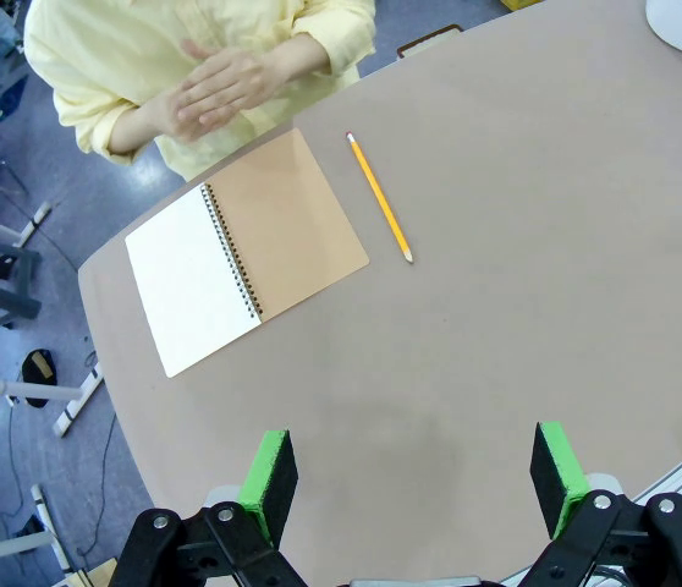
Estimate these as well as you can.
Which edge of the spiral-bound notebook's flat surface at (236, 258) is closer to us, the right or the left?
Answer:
The right edge
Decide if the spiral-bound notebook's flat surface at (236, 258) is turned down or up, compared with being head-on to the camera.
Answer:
Up
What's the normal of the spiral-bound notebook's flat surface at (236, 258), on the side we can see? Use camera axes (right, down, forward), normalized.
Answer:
[-0.23, -0.20, -0.95]
